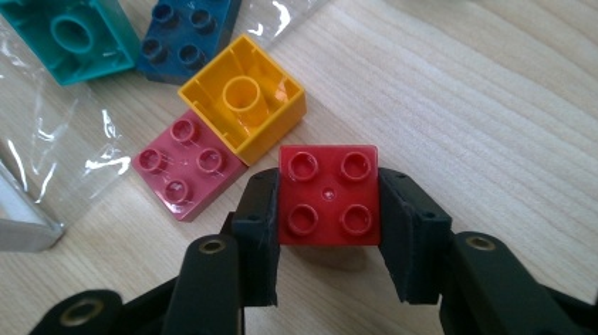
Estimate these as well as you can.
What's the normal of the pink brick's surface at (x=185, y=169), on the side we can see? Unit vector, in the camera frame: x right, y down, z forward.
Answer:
[-0.07, -0.13, -0.99]
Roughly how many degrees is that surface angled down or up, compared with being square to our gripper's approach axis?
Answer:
24° up.
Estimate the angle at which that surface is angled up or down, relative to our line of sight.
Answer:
7° up.
